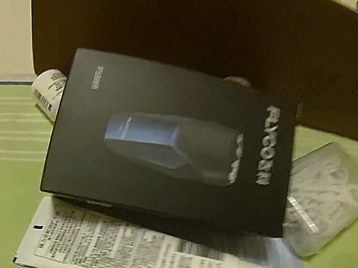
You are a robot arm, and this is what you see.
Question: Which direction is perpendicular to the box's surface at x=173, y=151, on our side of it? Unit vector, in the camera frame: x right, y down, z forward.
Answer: x=0.17, y=-0.24, z=-0.96

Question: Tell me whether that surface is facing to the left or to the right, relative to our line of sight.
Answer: to the right

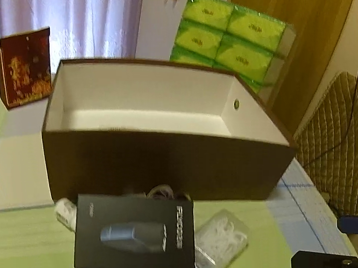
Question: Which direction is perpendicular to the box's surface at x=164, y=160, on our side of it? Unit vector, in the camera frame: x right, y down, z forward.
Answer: x=0.22, y=0.59, z=-0.77

